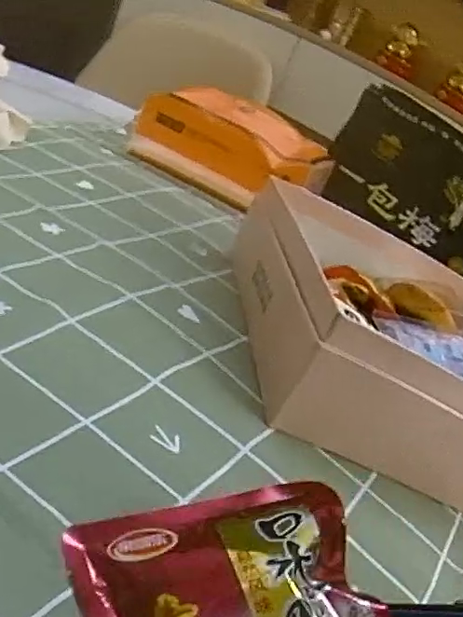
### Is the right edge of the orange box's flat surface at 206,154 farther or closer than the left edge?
Closer

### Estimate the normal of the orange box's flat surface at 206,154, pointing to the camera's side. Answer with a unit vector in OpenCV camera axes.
[-0.32, 0.14, -0.94]

